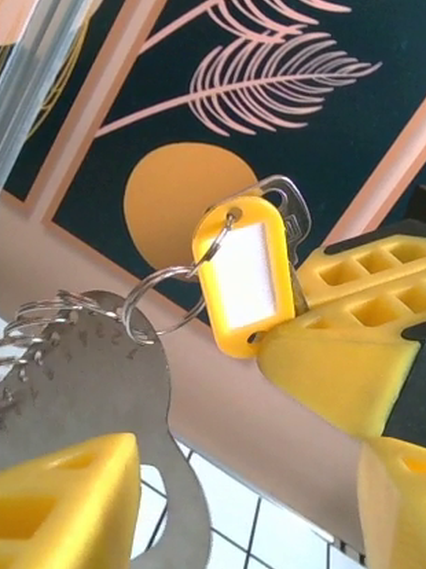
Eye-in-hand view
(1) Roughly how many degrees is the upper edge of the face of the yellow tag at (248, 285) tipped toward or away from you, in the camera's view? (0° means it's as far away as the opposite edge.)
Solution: 37 deg toward me.
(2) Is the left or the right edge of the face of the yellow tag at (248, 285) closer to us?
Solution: The left edge.
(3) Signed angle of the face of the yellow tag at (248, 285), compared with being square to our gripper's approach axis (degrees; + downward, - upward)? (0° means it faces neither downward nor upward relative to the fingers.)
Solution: 9
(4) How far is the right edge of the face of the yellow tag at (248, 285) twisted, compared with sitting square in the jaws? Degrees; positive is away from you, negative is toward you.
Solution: 19
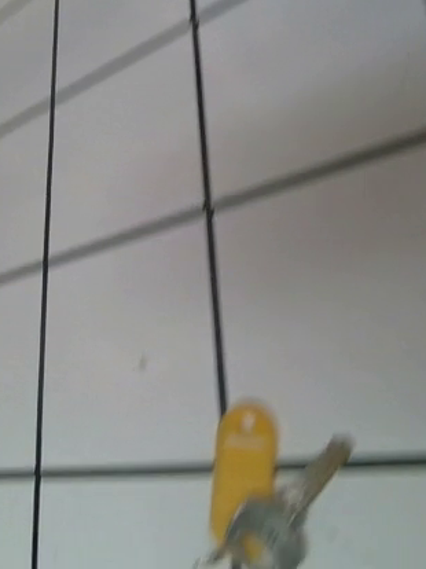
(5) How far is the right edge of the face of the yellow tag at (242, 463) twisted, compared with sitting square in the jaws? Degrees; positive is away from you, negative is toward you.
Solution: -36
